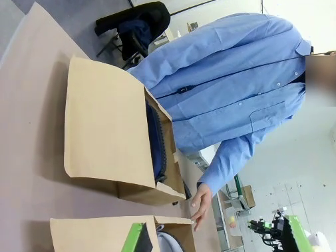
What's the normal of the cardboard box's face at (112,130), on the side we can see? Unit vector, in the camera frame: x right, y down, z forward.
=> [0.76, -0.40, -0.51]
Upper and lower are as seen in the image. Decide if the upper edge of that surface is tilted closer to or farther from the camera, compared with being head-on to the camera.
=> Farther
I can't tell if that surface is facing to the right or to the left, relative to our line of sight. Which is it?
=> Right
